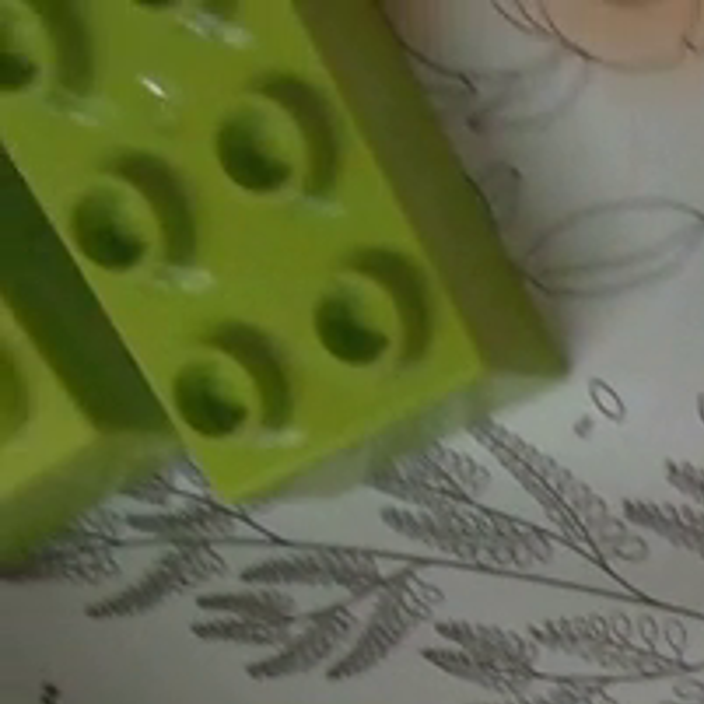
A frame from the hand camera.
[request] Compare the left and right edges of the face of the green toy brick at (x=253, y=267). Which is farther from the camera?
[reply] The left edge
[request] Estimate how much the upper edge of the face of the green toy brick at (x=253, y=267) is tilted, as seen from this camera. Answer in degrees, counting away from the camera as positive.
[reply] 3
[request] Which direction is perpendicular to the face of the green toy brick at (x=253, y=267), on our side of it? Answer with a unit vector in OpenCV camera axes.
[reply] x=-0.49, y=-0.01, z=-0.87
